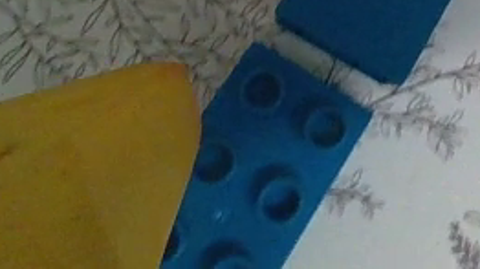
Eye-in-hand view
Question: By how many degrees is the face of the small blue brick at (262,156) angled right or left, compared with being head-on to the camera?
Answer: 1° left

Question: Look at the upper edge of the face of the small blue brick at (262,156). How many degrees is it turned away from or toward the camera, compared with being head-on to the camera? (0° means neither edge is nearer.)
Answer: 0°

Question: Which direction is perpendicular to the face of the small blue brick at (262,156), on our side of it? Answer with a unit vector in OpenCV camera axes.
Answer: x=-0.04, y=-0.03, z=-1.00

